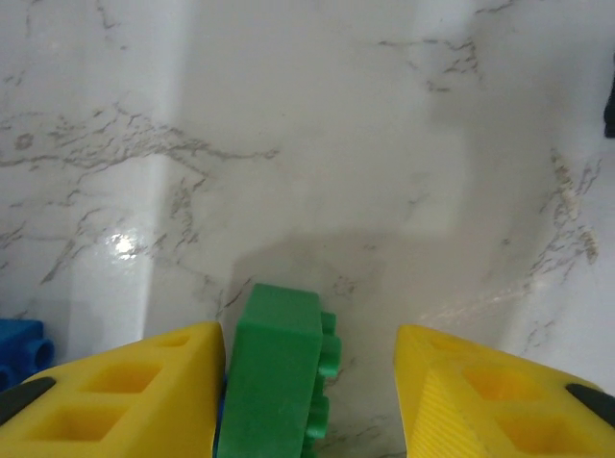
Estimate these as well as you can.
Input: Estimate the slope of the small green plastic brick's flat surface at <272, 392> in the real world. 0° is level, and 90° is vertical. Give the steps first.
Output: Normal (right, down, forward): [-0.02, 0.12, -0.99]
Up: [0.01, 0.14, -0.99]
Result: 2 degrees
